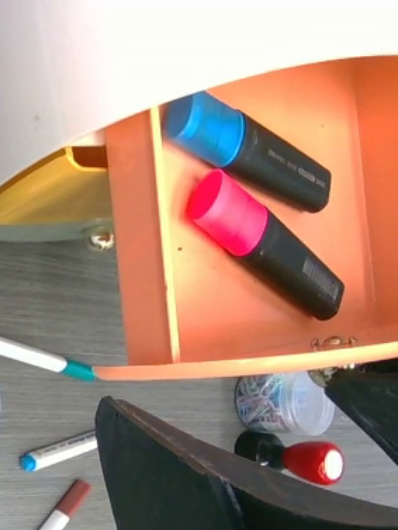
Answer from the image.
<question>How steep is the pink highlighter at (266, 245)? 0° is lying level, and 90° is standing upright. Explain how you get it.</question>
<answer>Ends: left (196, 185); right (341, 310)
Axis, right to left (right, down, forward): x=-0.59, y=-0.50, z=-0.64
Up: x=0.76, y=-0.18, z=-0.63
Result: 2°.</answer>
